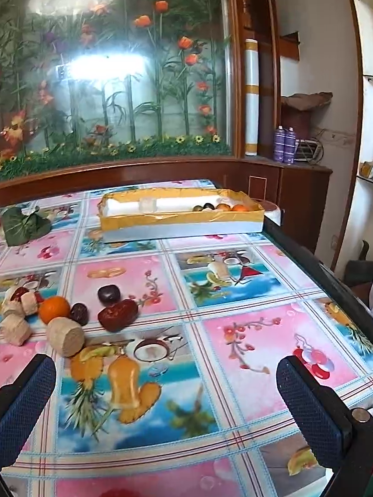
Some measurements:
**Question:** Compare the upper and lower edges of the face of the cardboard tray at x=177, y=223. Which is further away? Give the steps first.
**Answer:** Normal (right, down, forward): (0.22, 0.53, -0.82)
Result: lower

